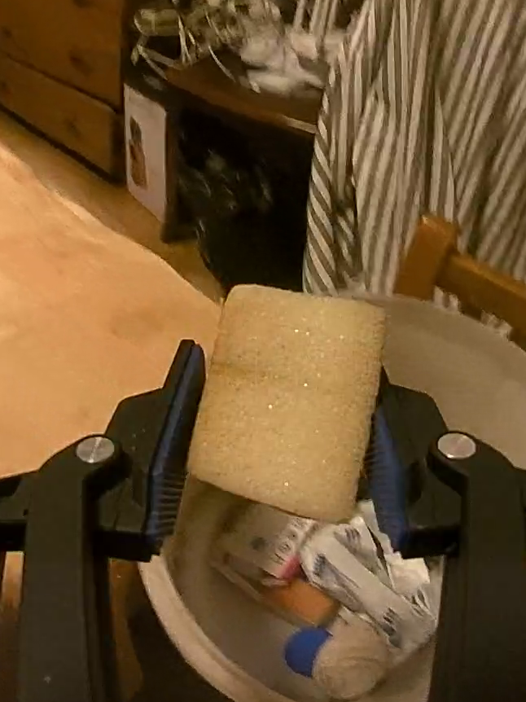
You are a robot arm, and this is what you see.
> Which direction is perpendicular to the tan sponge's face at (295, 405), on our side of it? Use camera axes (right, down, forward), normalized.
x=-0.29, y=-0.11, z=-0.95
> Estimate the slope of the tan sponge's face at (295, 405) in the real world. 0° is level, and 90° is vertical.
38 degrees
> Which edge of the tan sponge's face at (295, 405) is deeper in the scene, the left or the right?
Left
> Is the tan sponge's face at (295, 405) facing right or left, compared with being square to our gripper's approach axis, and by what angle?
19 degrees left
